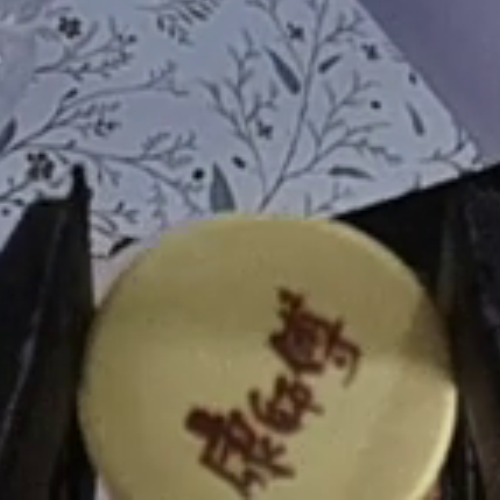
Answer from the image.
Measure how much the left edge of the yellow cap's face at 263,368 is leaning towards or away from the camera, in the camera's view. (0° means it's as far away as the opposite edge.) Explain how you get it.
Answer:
Normal (right, down, forward): (-0.02, -0.23, -0.97)
Result: away by 1°
